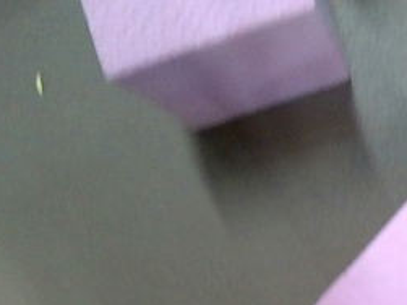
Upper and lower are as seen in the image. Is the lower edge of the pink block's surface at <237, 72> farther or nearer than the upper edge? farther
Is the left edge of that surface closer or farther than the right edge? closer
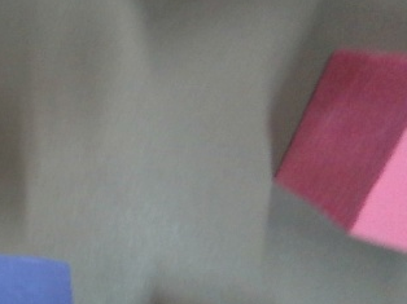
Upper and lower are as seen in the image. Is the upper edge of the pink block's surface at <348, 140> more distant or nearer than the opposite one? more distant
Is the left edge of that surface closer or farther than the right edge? farther
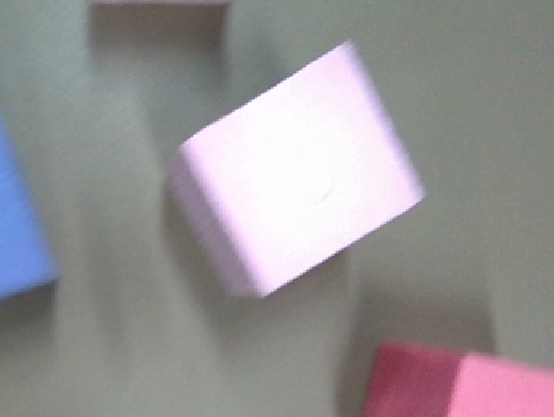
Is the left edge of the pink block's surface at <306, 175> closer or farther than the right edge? closer
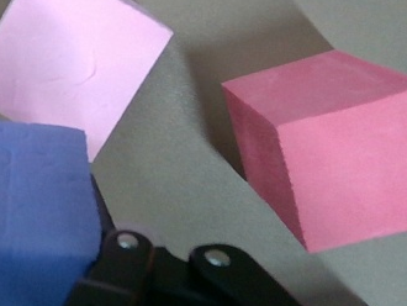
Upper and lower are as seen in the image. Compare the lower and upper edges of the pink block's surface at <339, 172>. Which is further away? lower
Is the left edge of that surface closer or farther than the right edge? closer
